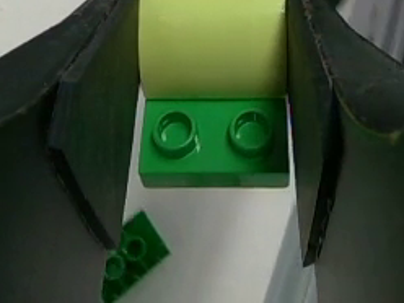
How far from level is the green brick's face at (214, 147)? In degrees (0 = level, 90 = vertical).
27°.

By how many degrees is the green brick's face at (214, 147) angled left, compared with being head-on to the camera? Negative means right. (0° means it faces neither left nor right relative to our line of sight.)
4

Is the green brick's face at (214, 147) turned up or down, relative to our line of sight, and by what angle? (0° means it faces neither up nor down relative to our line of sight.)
Up by 15°.

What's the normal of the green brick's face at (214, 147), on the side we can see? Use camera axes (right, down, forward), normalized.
[-0.09, -0.26, -0.96]

